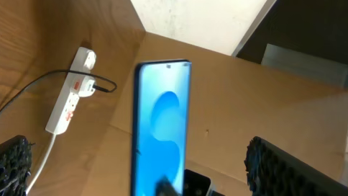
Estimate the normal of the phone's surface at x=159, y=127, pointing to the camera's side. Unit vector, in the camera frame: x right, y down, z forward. [0.76, 0.15, -0.64]
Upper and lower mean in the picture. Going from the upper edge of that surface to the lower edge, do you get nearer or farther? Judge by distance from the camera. Farther.
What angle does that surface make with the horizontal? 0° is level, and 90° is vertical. 36 degrees.
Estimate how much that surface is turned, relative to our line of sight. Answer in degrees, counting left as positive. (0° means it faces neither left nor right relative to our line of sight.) -48
